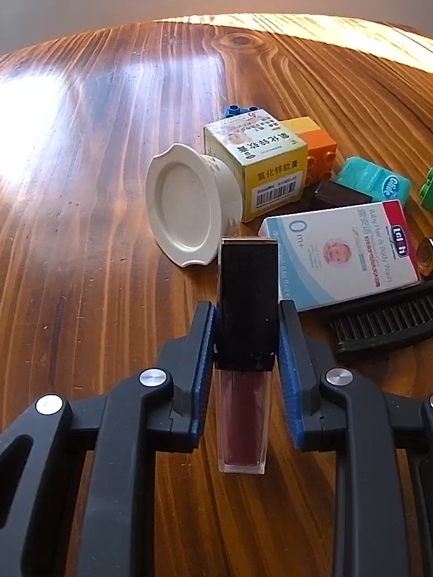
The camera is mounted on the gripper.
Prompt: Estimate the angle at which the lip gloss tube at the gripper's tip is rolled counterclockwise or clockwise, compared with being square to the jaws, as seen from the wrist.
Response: 1 deg clockwise.

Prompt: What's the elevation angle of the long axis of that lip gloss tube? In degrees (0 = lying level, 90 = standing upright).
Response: 40 deg.

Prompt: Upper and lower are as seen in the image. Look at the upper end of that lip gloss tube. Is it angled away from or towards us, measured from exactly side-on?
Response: Towards us.

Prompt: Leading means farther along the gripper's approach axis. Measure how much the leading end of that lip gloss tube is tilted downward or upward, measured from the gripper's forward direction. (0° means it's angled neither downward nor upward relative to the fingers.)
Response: 72 deg upward.

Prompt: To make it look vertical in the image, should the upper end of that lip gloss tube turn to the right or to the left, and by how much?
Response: Turn it 1 deg to the left.

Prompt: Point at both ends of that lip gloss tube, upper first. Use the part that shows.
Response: (247, 237) and (242, 473)

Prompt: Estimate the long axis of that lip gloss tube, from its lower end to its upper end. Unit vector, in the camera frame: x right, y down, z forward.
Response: [0.01, -0.99, -0.14]

